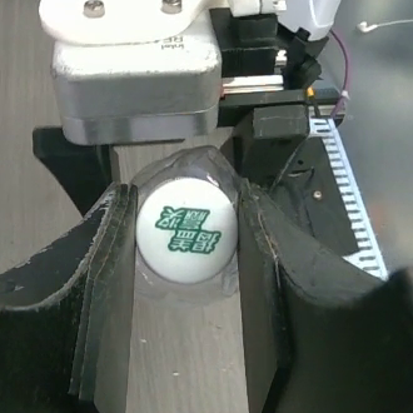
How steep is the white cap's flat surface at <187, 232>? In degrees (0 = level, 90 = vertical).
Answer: 33 degrees
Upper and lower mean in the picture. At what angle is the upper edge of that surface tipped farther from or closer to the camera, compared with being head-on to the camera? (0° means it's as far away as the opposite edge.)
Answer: 11 degrees closer
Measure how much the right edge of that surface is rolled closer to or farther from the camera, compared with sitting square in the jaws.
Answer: 3 degrees farther
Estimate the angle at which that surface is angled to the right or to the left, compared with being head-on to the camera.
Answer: 3 degrees right
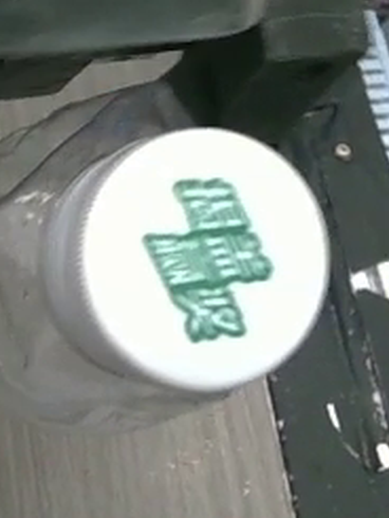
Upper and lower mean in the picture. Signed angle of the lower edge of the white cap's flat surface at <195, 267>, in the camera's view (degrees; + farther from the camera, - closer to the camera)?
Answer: -3
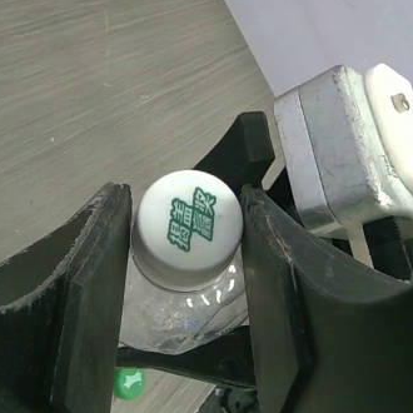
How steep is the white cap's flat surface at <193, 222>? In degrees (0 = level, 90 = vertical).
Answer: 37 degrees
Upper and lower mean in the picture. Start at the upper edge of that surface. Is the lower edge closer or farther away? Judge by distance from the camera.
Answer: Closer
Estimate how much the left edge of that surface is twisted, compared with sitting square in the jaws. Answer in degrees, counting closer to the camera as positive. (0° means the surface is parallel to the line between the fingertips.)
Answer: 4
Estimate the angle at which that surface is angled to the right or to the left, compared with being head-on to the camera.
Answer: 5 degrees right
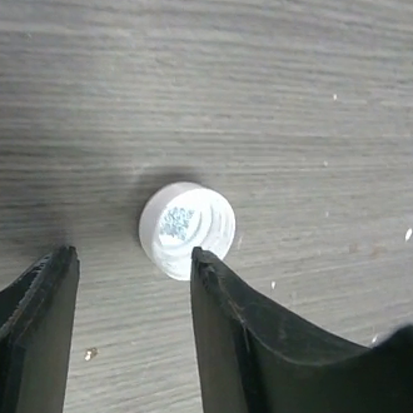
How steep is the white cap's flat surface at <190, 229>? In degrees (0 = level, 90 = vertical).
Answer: 1 degree
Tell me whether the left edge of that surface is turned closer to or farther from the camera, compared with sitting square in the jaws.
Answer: Closer
